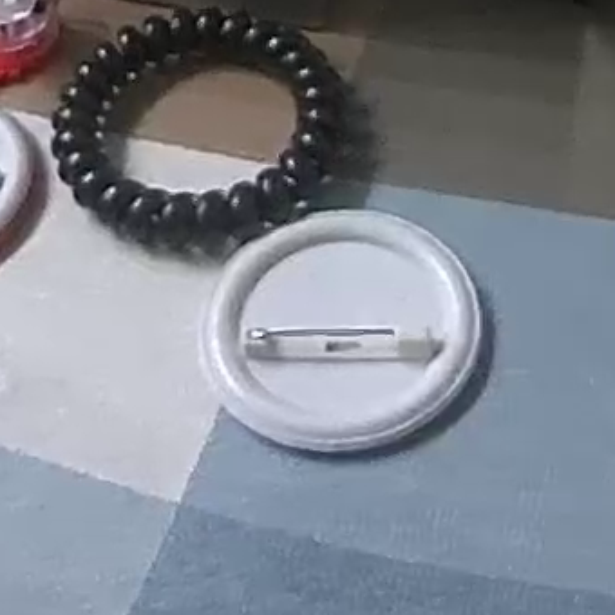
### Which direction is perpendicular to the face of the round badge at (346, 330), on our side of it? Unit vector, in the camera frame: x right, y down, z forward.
[-0.11, -0.53, -0.84]

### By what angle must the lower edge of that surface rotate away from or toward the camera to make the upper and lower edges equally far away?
Turn it away from the camera by 31 degrees

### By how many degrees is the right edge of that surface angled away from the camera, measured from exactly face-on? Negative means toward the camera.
-5

